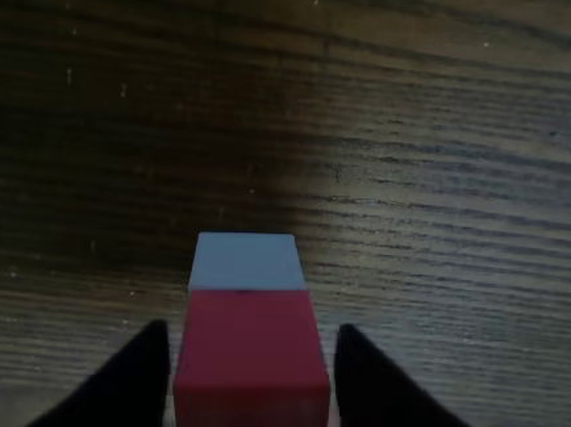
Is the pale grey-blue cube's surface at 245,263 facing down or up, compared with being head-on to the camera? Up
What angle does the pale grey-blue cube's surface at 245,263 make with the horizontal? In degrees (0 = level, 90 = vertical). 88 degrees
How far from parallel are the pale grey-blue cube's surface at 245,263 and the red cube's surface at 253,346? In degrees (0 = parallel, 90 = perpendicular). 5 degrees
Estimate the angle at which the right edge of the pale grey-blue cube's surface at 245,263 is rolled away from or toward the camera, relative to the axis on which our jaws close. Away by 1 degree
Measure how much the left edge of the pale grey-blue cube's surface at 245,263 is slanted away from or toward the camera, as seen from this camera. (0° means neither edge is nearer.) Toward by 4 degrees
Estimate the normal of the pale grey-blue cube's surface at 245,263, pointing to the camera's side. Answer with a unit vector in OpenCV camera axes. [0.07, -0.94, -0.35]
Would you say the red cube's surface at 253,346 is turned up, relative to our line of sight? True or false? True
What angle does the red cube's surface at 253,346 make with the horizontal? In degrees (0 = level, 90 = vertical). 87 degrees
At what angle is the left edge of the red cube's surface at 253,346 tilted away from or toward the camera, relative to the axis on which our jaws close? Toward by 1 degree
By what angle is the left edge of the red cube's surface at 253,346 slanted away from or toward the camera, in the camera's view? Toward by 4 degrees
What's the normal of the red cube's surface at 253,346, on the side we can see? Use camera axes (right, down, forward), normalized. [0.08, -0.90, -0.42]
